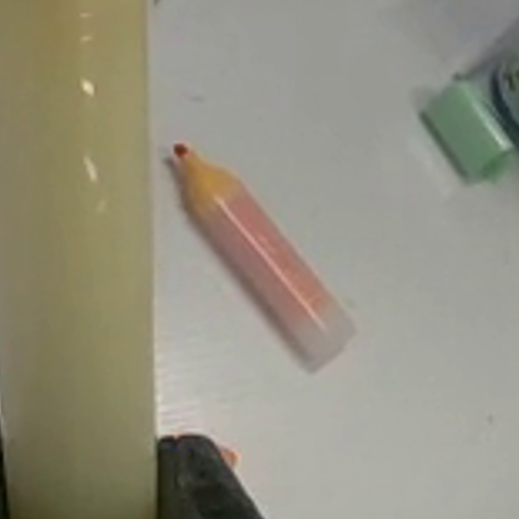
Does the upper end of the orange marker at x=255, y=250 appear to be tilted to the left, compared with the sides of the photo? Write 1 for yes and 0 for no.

1

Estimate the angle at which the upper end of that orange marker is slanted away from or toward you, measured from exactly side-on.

8 degrees away

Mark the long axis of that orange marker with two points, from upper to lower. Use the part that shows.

x=172, y=148 and x=339, y=352

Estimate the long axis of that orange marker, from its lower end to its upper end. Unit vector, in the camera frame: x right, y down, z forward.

x=-0.63, y=-0.77, z=0.13

